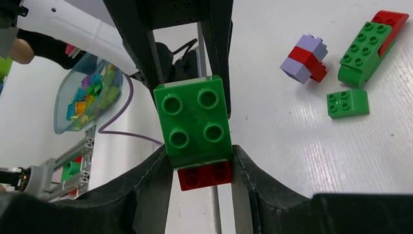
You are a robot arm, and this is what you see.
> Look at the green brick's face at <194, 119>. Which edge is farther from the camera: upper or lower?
lower
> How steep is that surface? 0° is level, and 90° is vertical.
61°
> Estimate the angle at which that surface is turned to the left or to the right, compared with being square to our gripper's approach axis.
8° right
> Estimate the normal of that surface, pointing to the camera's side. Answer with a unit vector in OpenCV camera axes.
(0.08, 0.31, -0.95)
